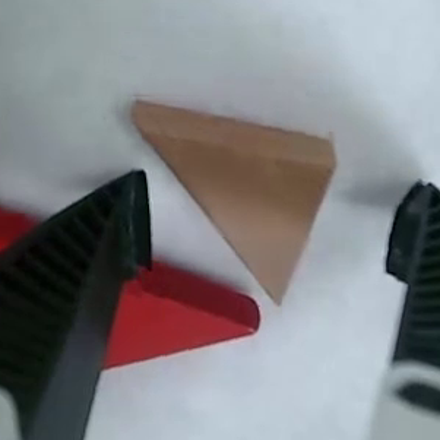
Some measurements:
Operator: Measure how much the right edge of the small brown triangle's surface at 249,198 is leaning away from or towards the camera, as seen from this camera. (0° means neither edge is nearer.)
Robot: towards the camera by 1 deg
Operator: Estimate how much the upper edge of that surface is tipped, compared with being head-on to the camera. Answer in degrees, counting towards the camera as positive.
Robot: 38
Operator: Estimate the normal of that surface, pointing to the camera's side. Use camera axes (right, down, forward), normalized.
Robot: [-0.04, 0.64, -0.77]
